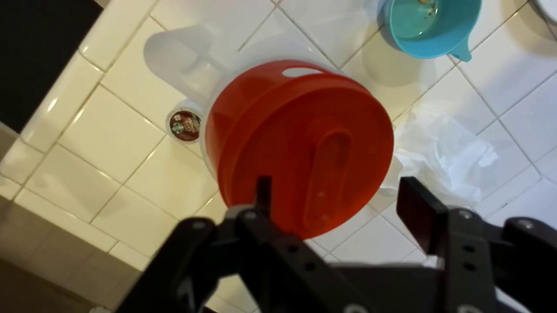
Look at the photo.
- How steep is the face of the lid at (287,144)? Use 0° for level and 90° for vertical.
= 10 degrees
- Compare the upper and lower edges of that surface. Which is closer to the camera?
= The upper edge
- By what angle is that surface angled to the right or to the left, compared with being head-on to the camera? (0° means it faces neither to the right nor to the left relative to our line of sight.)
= 16 degrees to the right
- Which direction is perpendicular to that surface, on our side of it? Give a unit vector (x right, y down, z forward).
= (0.24, 0.42, -0.88)
